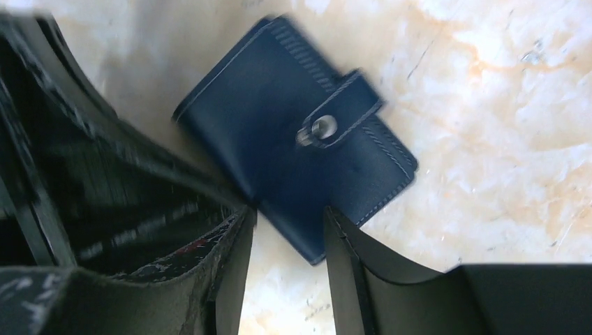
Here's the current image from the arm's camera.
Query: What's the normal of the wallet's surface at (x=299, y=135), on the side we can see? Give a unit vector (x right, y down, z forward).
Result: [0.01, 0.24, -0.97]
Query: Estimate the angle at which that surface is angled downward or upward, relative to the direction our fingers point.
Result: 35° upward.
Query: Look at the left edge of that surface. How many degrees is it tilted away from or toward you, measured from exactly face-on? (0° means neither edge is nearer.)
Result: 1° toward me.
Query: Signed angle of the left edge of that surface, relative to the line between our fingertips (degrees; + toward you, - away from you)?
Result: 0
